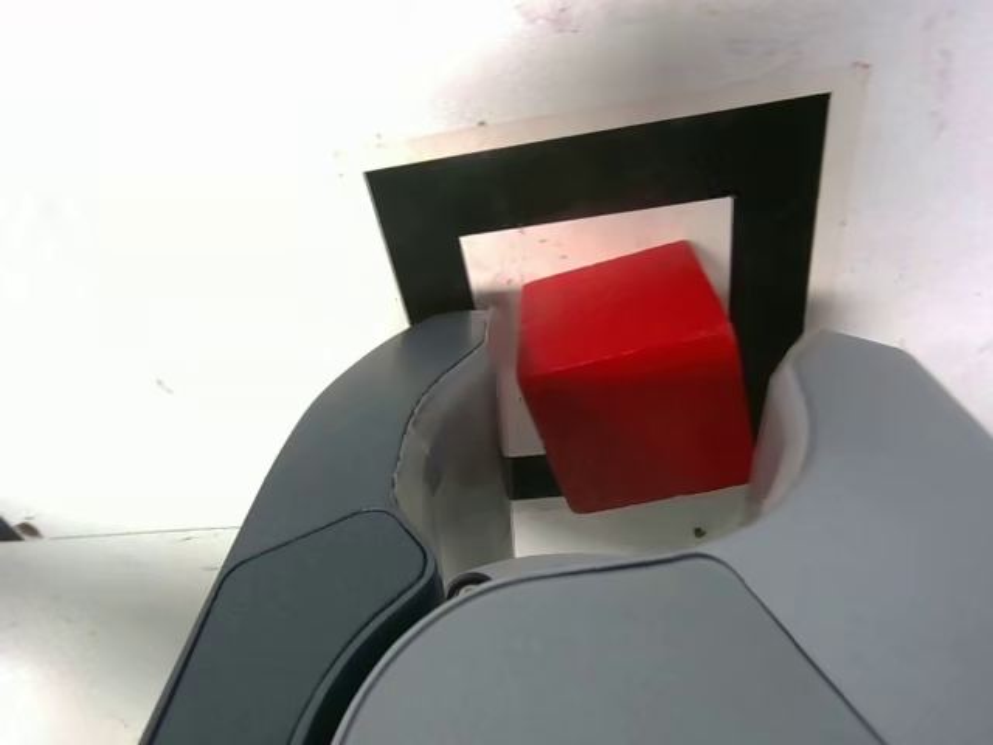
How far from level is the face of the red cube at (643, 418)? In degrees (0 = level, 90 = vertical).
6 degrees

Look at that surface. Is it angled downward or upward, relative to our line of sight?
down

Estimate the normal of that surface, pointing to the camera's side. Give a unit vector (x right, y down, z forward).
x=-0.07, y=0.48, z=-0.87

